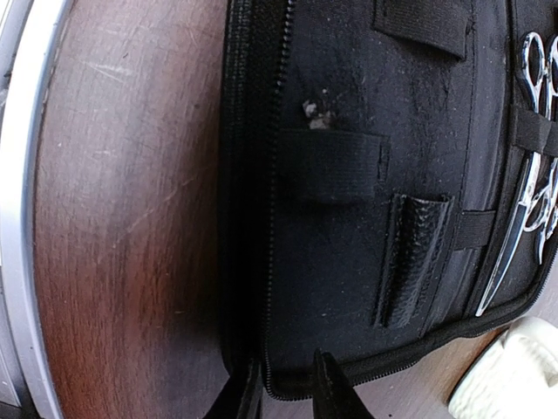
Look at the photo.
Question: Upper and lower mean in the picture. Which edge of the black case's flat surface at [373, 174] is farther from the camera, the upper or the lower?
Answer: lower

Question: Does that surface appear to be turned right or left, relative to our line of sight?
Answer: right

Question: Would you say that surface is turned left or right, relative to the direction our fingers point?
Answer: right

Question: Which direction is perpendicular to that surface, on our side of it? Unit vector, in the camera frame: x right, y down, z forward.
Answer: x=0.33, y=0.28, z=-0.90

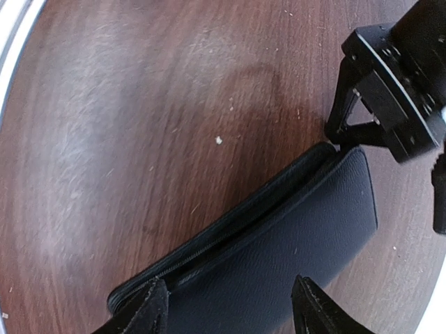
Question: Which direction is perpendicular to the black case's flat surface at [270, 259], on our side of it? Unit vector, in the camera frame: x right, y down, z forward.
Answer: x=0.23, y=0.07, z=-0.97

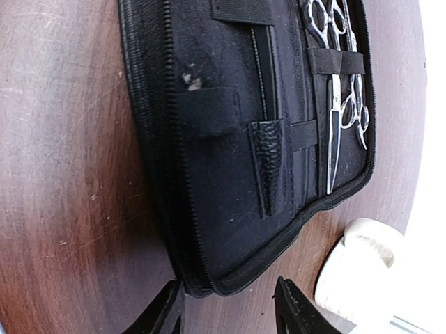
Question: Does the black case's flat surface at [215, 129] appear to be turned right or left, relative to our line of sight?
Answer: right

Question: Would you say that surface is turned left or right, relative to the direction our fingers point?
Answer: right

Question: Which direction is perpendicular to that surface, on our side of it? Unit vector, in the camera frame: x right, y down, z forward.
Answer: x=0.63, y=0.19, z=-0.75

